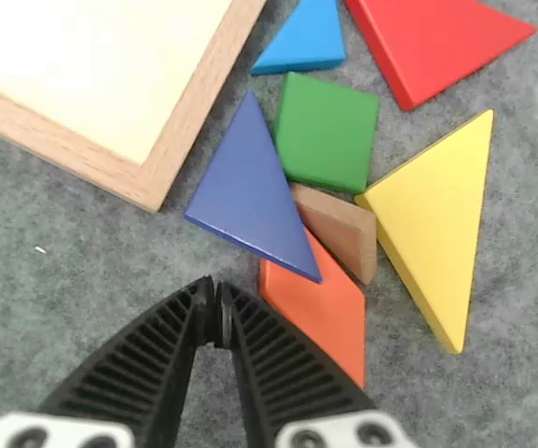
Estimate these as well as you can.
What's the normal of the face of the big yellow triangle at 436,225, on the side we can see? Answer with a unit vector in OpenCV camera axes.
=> [0.31, -0.08, -0.95]
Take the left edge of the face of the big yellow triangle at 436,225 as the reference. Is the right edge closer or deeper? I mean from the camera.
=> deeper
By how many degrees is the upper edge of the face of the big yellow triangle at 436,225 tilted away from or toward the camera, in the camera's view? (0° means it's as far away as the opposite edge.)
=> away from the camera by 6 degrees
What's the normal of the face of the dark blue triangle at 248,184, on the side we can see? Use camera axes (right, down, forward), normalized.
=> [0.03, -0.12, -0.99]
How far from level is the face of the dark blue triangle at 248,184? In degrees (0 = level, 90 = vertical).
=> 17 degrees
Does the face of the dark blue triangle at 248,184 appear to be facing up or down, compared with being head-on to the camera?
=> up
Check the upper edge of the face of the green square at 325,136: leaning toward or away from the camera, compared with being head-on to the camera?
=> away from the camera
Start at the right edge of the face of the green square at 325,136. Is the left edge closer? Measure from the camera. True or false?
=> true
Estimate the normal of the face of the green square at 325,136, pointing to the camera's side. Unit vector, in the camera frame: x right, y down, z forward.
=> [0.25, -0.08, -0.96]
